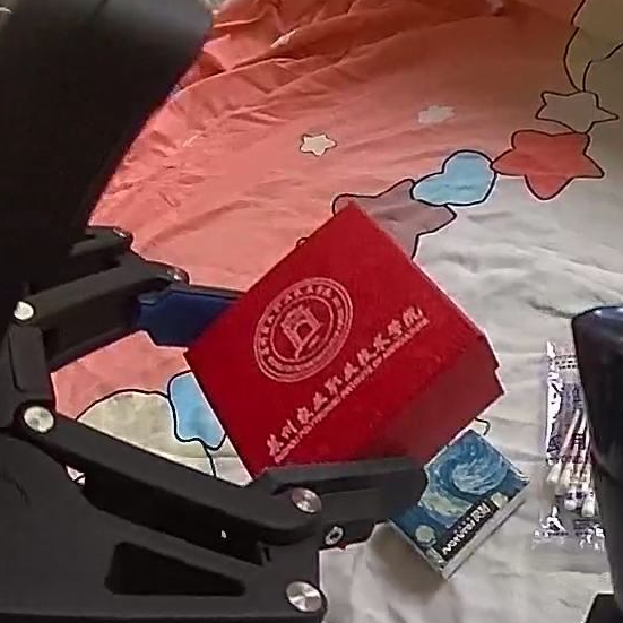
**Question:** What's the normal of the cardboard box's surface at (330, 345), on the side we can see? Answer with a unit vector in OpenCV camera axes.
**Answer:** x=-0.45, y=-0.50, z=-0.74

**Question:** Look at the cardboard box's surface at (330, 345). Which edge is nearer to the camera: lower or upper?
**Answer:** The lower edge

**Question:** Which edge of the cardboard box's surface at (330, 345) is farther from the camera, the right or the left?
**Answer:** The left edge

